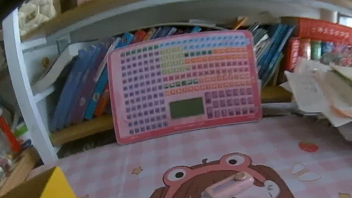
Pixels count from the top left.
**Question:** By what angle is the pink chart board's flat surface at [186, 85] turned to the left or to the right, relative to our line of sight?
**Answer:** 0°.

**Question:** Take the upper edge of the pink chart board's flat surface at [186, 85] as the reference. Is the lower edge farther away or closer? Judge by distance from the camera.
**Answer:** Closer.

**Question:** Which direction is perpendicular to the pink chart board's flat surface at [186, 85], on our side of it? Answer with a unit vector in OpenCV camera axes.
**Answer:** (-0.05, -0.12, -0.99)

